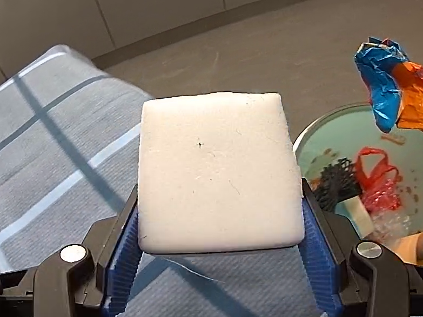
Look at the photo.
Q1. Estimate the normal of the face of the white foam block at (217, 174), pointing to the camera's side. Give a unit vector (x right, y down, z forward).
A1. (-0.03, -0.42, -0.91)

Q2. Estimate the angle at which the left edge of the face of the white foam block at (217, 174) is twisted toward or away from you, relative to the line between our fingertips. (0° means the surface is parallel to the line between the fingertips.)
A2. Away by 2 degrees

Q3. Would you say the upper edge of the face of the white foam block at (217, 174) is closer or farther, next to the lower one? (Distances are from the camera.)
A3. Farther

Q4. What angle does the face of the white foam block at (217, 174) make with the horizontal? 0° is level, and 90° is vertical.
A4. 14 degrees

